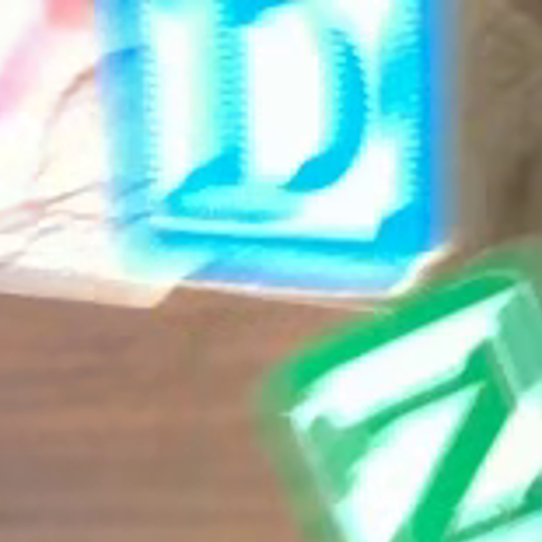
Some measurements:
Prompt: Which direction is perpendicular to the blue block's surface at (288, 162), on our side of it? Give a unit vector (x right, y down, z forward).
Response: (-0.60, -0.07, -0.80)

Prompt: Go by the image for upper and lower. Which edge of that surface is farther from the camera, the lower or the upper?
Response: upper

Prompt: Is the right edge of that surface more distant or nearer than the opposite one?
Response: nearer

